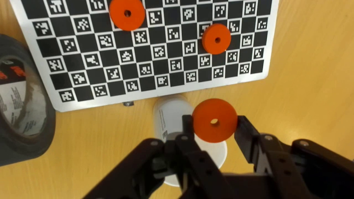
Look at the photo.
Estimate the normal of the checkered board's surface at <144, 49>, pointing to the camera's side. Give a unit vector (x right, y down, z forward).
(0.23, 0.44, -0.87)
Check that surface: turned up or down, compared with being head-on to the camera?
Down
